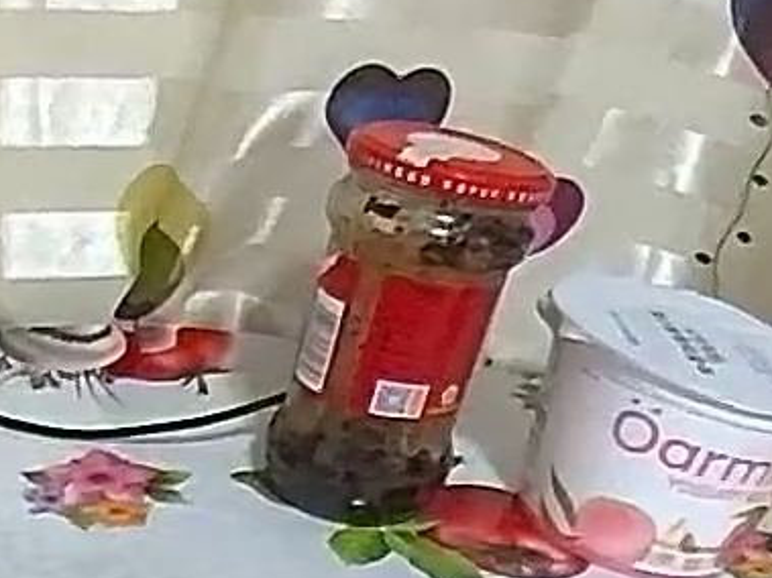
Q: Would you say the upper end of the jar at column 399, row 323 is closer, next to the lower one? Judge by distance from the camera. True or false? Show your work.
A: Ends: upper column 462, row 130; lower column 344, row 521
Axis, lower to upper (right, down, forward): x=0.23, y=-0.92, z=-0.33
Result: true
